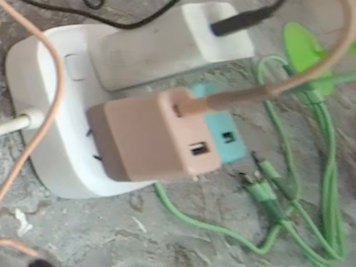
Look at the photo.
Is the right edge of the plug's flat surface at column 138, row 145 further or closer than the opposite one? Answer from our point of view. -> Closer.
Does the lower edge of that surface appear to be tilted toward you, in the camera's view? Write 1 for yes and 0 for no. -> 0
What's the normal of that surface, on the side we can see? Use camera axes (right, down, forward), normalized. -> [-0.53, 0.19, -0.82]
